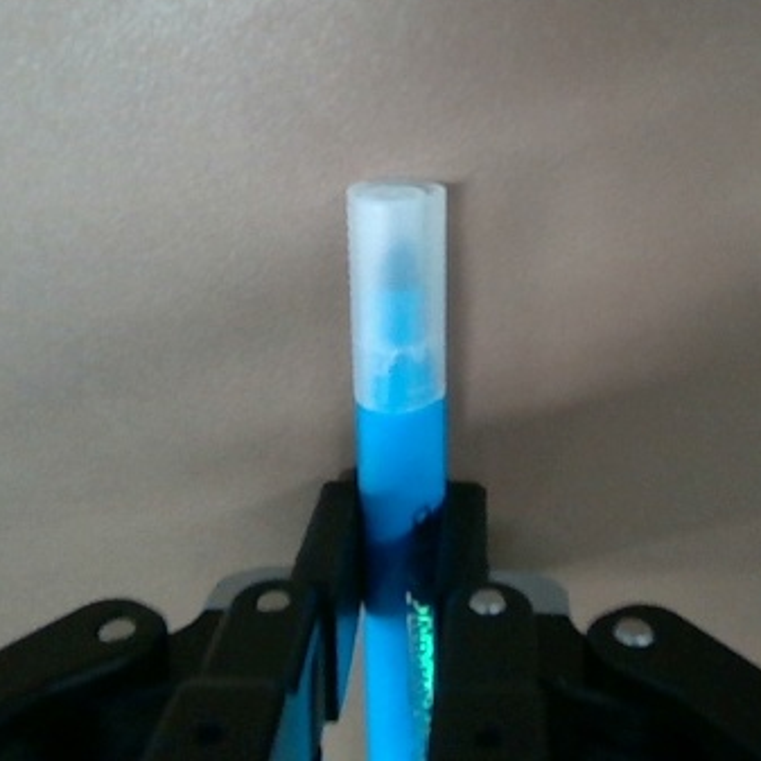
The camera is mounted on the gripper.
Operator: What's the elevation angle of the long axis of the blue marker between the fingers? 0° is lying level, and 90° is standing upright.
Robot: 4 deg
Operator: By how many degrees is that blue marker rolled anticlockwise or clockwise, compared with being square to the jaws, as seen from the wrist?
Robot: 1 deg clockwise
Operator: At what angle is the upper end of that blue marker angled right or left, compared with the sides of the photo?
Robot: 0 deg
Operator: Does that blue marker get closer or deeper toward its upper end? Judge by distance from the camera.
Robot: closer
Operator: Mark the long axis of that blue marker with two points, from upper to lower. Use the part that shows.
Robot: <397, 181> and <401, 760>
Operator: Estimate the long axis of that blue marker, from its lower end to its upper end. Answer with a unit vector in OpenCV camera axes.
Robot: [-0.02, -0.93, -0.38]
